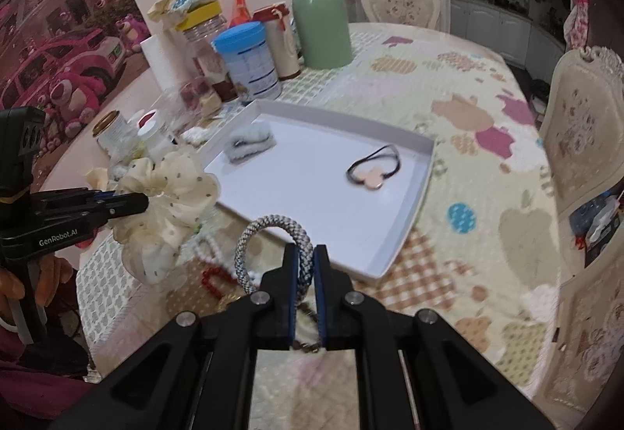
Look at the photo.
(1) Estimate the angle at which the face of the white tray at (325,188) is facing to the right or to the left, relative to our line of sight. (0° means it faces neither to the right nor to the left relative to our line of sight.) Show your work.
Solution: Normal (right, down, forward): x=-0.18, y=-0.51, z=-0.84
Result: 10 deg to the left
